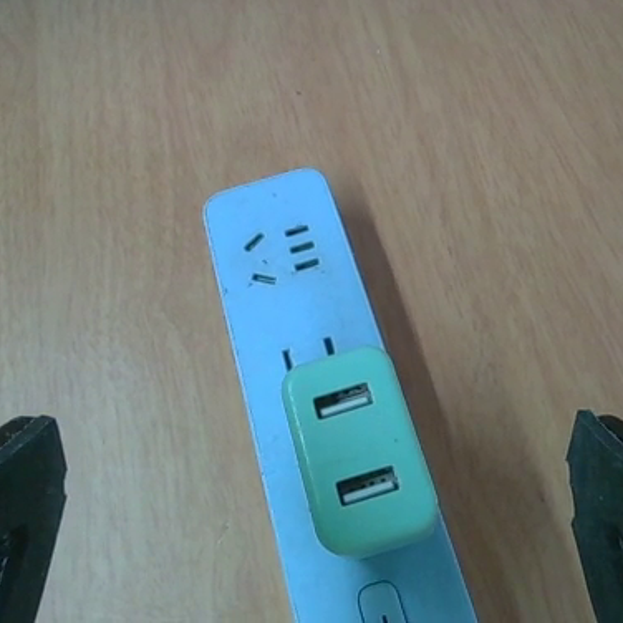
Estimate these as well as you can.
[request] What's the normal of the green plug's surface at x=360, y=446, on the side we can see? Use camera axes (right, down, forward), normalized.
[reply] [-0.12, -0.33, -0.94]
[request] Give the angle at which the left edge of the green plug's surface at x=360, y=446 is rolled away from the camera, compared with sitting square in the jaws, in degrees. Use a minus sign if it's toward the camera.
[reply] 6
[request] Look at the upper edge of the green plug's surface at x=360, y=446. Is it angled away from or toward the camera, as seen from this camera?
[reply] away
